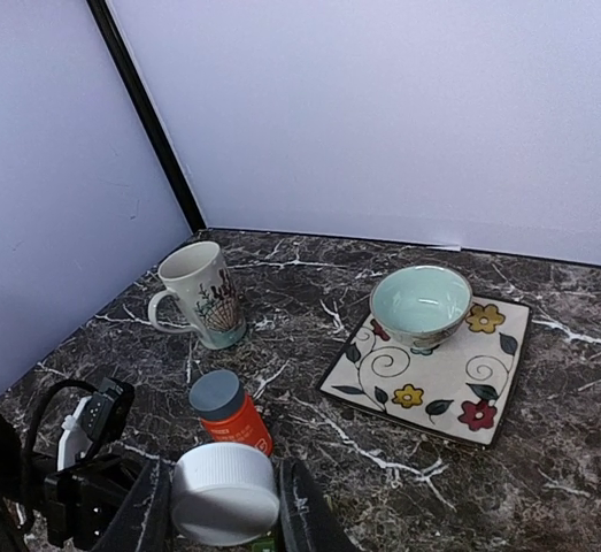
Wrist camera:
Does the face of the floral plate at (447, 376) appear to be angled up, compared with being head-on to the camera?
Yes
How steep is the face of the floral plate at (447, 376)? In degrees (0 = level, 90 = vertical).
2°
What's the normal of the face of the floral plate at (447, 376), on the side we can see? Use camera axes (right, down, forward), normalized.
(-0.27, -0.81, -0.52)
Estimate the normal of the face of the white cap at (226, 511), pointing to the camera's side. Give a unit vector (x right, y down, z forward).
(0.23, 0.27, -0.93)
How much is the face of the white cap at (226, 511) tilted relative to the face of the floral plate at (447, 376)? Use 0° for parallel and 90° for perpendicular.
78°
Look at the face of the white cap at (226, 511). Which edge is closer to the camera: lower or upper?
Upper
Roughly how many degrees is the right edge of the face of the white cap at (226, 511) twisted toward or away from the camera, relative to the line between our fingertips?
Away by 3°
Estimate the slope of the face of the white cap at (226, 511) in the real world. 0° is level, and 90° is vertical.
77°
